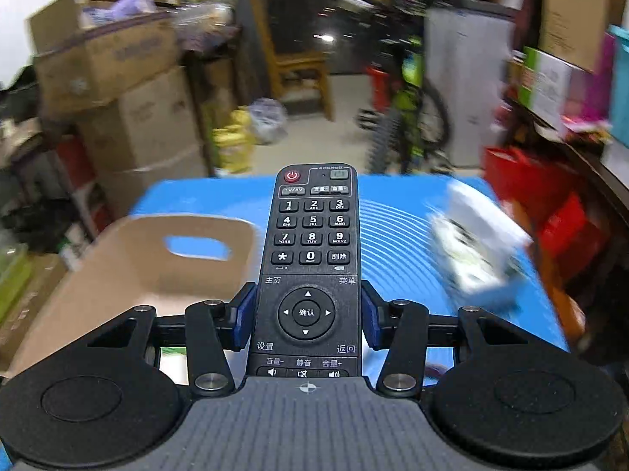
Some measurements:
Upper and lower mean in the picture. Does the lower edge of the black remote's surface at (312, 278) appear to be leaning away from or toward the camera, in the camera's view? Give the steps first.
Normal (right, down, forward): x=-0.08, y=-0.47, z=-0.88
Result: toward the camera

